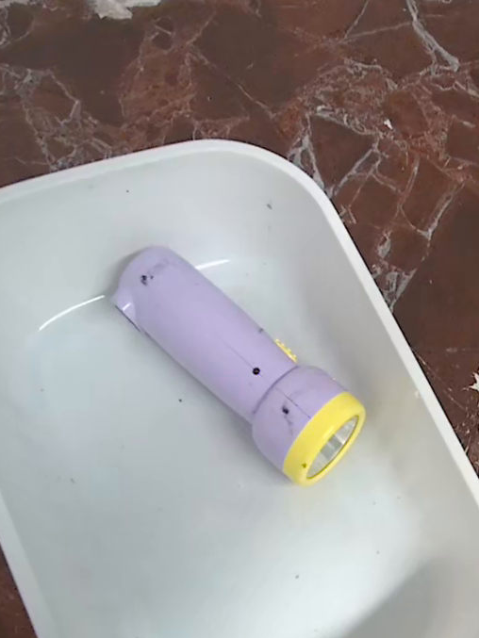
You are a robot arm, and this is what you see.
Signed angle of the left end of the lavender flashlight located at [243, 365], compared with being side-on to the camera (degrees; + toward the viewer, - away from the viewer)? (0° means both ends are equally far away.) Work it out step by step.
Ends: left [130, 261]; right [342, 456]
Axis, right to left (right, down, forward): (-0.67, -0.57, 0.48)
Result: -27
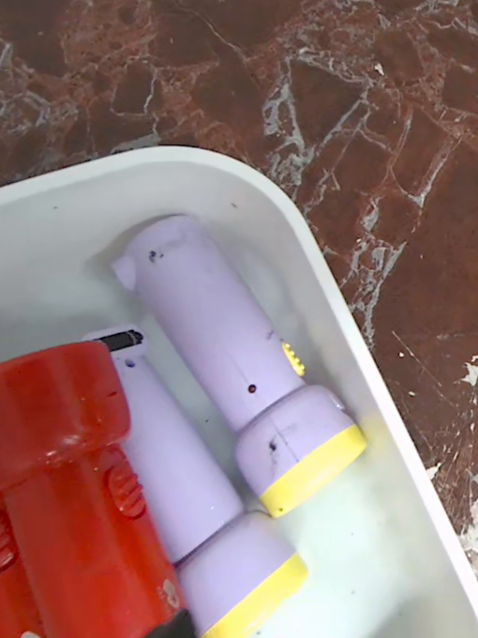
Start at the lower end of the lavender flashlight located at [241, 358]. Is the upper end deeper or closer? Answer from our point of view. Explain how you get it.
Ends: upper [153, 222]; lower [324, 485]
Axis, lower to upper (right, down, forward): (-0.51, -0.79, 0.34)
Result: Deeper.
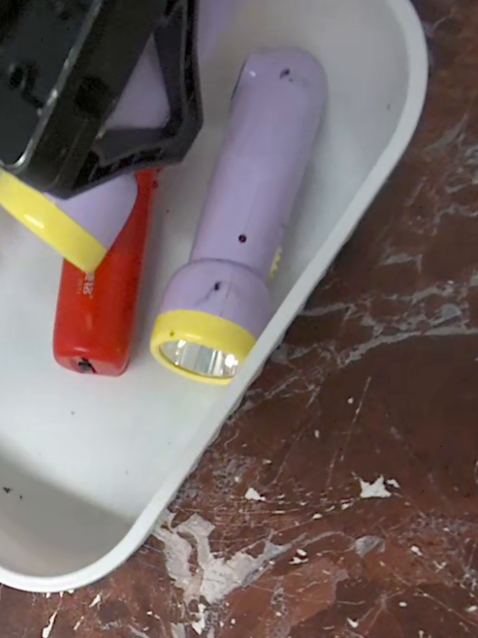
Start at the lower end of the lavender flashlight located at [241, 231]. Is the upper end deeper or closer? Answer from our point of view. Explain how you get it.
Ends: upper [298, 49]; lower [194, 379]
Axis, lower to upper (right, down, forward): (0.26, -0.85, 0.45)
Result: Deeper.
